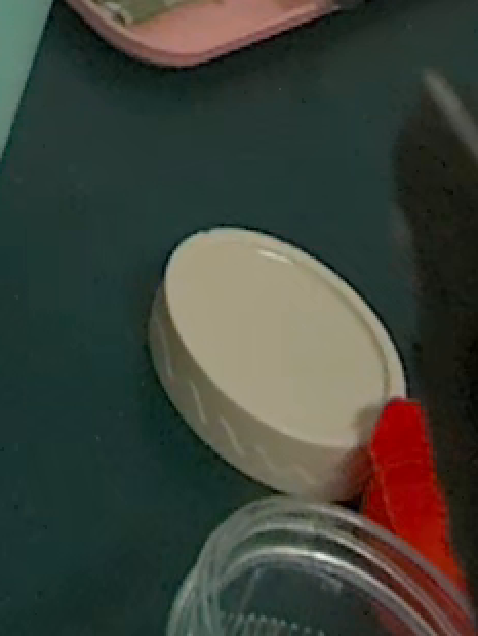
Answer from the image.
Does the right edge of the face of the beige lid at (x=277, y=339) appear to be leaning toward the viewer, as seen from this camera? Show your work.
Normal (right, down, forward): x=0.34, y=-0.69, z=-0.64
Result: no
